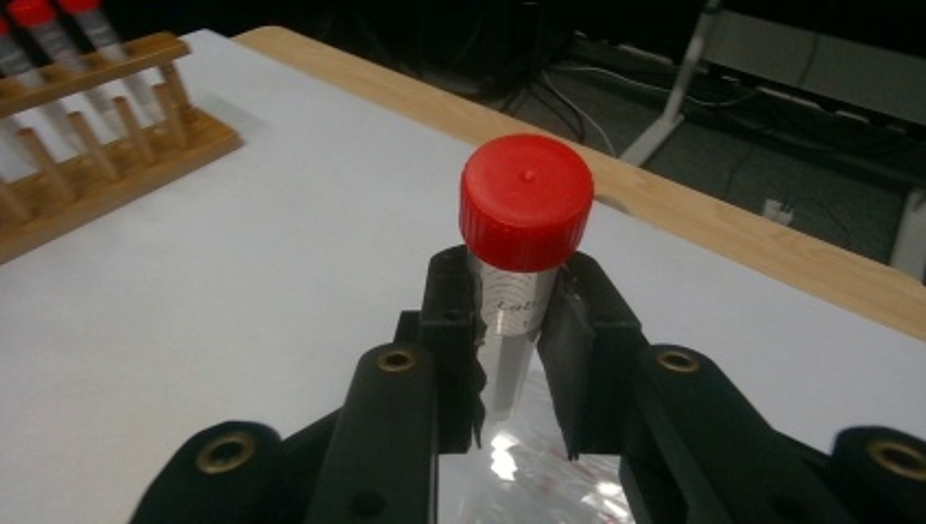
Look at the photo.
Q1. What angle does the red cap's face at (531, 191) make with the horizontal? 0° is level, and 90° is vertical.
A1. 14°

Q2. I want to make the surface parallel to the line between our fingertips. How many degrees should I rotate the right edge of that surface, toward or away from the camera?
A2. turn it away from the camera by 2°

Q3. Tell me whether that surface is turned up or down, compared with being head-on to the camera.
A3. up

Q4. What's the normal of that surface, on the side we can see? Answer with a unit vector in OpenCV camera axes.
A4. [-0.02, -0.49, -0.87]

